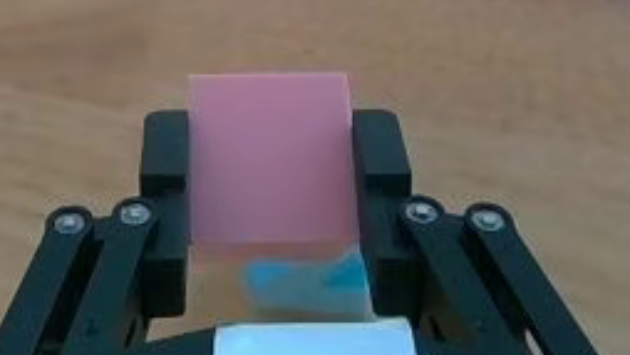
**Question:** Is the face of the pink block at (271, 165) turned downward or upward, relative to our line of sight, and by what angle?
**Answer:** Upward by 22°.

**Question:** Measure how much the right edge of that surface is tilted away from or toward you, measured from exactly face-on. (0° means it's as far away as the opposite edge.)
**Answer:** Away from me by 2°.

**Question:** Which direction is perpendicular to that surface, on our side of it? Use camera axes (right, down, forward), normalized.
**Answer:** [0.06, -0.36, -0.93]

